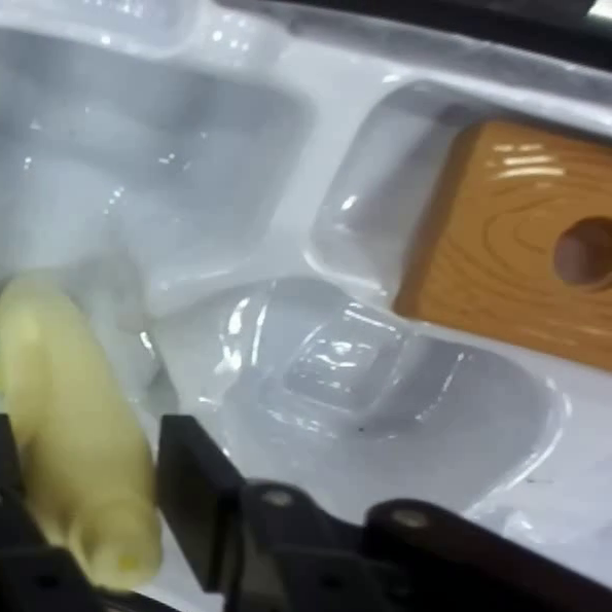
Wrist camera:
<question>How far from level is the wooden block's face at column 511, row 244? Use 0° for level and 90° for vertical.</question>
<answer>10°</answer>
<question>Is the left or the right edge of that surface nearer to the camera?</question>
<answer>Left</answer>
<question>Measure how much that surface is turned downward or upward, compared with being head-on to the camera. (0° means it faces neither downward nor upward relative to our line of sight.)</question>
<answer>Down by 15°</answer>
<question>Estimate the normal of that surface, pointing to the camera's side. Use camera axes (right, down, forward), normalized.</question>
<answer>(0.20, 0.30, -0.93)</answer>
